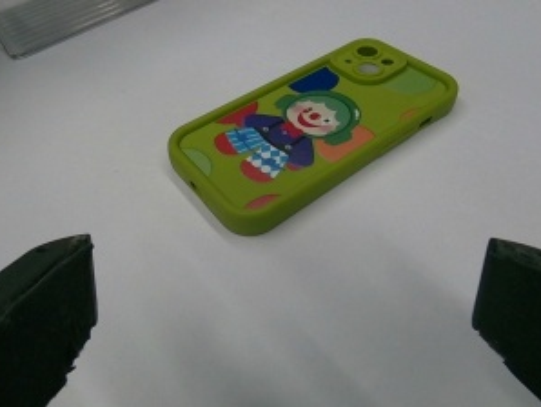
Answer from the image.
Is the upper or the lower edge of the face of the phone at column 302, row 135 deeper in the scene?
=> The upper edge.
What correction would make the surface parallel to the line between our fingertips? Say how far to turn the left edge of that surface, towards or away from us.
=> Turn it towards us by 6 degrees.
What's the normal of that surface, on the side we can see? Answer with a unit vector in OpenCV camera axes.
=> x=-0.04, y=-0.63, z=-0.77
